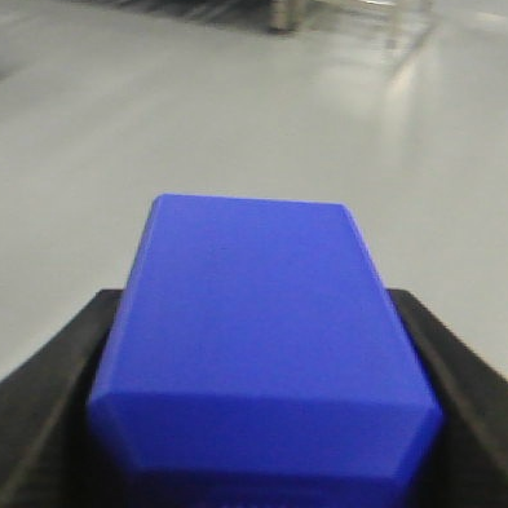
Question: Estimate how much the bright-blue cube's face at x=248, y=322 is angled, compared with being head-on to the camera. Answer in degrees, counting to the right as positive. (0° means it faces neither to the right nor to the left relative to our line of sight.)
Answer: 8

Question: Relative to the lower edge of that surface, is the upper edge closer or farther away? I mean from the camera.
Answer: farther away

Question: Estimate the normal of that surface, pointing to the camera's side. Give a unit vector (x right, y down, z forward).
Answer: (0.09, -0.85, -0.52)

